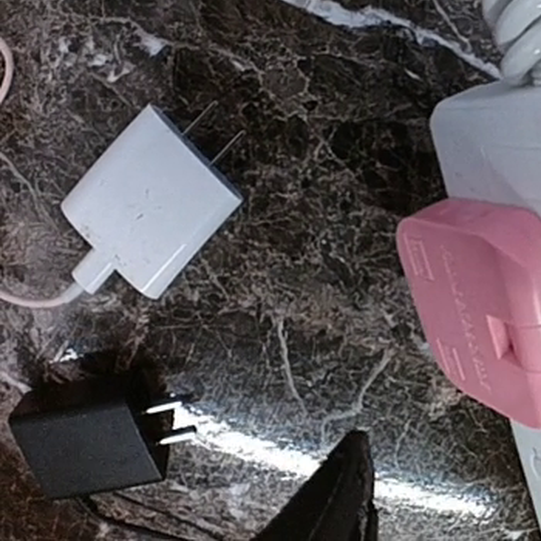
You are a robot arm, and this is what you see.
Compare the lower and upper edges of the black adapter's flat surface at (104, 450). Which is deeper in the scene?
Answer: the lower edge
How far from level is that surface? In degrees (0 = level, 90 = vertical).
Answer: 2 degrees
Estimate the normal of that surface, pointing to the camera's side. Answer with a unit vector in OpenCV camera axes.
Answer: [0.08, 0.25, -0.96]
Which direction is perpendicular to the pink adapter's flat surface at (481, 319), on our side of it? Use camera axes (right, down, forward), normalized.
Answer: [-0.86, 0.43, -0.26]
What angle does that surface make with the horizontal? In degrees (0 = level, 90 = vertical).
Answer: 72 degrees
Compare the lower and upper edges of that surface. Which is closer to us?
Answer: the upper edge
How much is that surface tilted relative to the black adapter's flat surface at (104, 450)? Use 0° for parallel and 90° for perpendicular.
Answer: 73 degrees
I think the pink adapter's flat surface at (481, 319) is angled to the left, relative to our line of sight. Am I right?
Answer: yes
